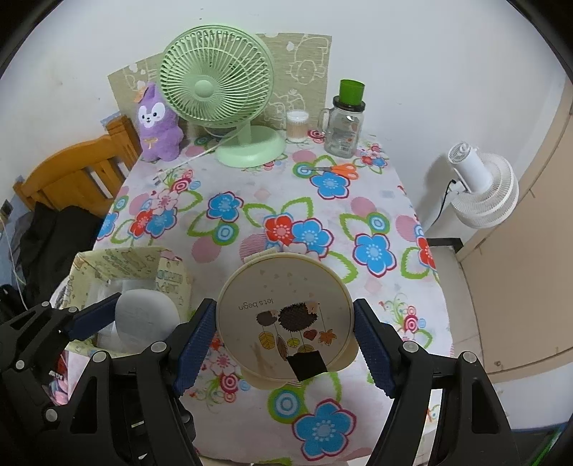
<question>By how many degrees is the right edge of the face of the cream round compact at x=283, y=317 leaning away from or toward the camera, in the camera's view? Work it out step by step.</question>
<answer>Normal (right, down, forward): (-0.02, -0.08, -1.00)
Result: 2° toward the camera.</answer>
